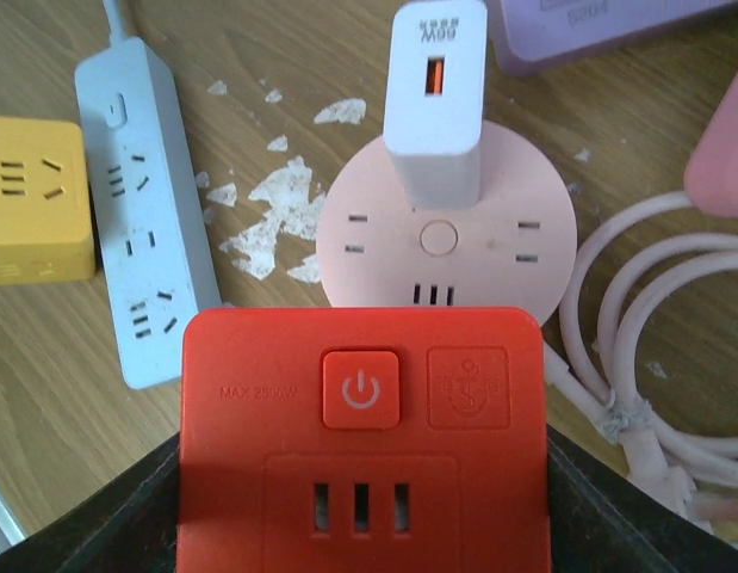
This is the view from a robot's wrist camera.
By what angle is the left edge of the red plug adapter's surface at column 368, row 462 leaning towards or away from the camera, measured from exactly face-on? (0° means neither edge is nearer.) 0°
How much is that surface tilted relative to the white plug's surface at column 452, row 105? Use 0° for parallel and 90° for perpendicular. 12°
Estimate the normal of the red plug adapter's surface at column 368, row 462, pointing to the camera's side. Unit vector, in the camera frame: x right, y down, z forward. (0.00, -0.15, -0.99)
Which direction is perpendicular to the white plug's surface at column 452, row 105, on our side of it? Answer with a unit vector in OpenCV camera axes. (-0.21, -0.14, -0.97)
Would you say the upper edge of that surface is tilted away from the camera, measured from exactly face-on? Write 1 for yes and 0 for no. 1
